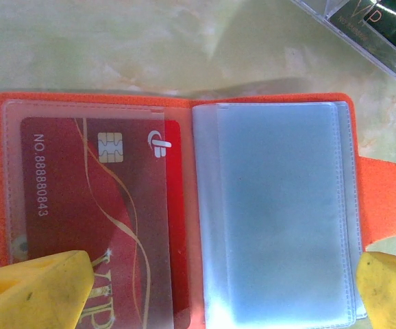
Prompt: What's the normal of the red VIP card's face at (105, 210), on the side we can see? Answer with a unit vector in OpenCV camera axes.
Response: x=0.34, y=-0.05, z=-0.94

